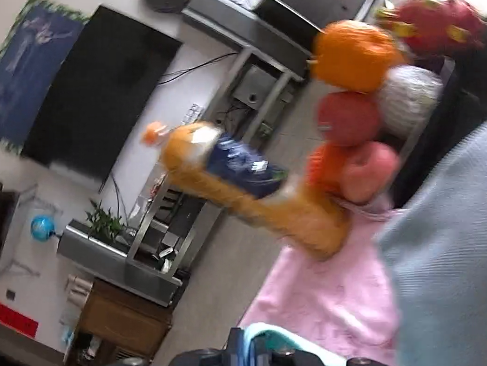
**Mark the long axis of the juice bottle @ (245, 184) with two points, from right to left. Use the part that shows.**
(346, 236) and (143, 135)

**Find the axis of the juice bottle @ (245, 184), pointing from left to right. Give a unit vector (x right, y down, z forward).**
(0.88, 0.44, 0.19)

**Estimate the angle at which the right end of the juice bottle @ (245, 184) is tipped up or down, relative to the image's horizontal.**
27° down

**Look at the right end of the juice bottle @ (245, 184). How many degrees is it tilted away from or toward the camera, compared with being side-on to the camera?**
13° away

